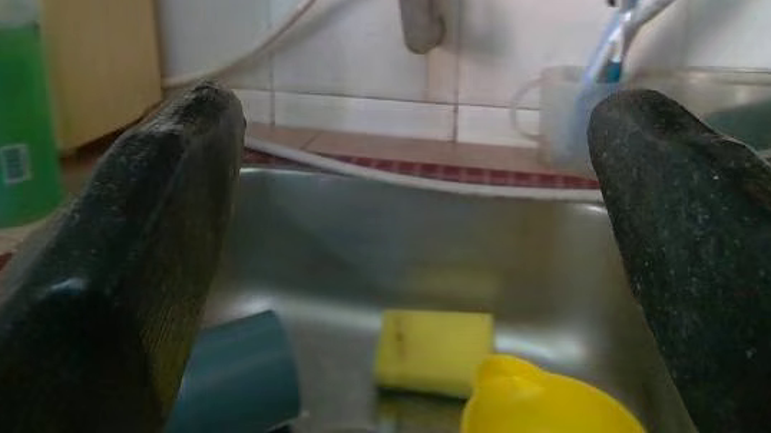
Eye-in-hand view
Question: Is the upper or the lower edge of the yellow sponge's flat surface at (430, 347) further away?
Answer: upper

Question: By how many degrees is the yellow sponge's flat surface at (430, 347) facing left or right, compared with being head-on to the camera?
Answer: 5° left

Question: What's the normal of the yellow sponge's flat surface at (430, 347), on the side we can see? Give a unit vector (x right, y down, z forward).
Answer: (-0.12, -0.74, -0.67)

